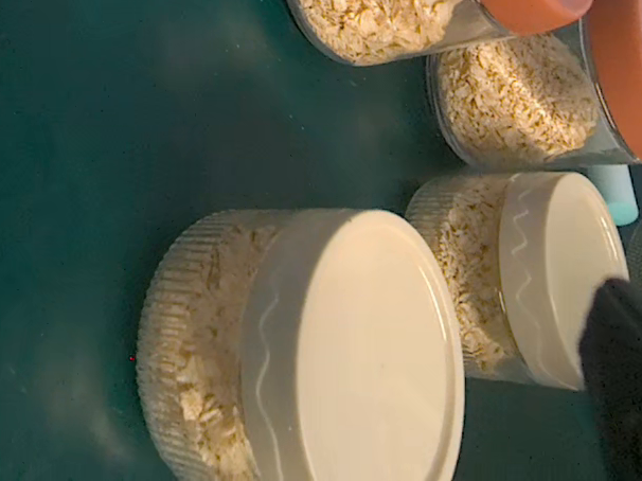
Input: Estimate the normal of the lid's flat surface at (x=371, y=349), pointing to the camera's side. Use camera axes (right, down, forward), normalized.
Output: [0.70, 0.05, -0.71]
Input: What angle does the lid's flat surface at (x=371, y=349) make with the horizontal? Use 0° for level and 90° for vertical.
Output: 5 degrees
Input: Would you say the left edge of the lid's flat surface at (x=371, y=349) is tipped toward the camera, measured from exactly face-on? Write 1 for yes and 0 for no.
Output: 1
